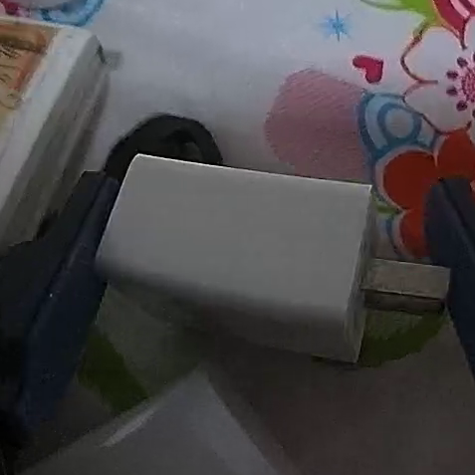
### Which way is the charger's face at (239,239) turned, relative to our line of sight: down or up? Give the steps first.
Normal (right, down, forward): [-0.18, -0.40, -0.90]
Result: Up

